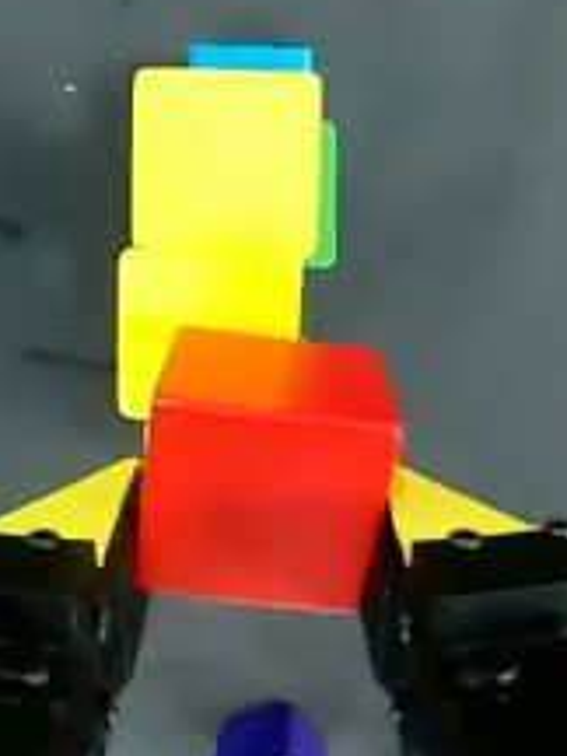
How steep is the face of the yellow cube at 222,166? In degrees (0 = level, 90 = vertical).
2°
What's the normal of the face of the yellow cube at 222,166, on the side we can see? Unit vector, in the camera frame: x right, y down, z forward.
[0.00, 0.33, -0.94]
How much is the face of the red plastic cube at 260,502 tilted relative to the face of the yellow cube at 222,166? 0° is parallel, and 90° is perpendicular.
1°
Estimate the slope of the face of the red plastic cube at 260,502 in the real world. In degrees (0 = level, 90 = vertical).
3°
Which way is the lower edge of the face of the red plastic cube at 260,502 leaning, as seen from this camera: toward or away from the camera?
away
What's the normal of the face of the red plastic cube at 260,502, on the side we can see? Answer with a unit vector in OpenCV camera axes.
[0.01, 0.35, -0.94]
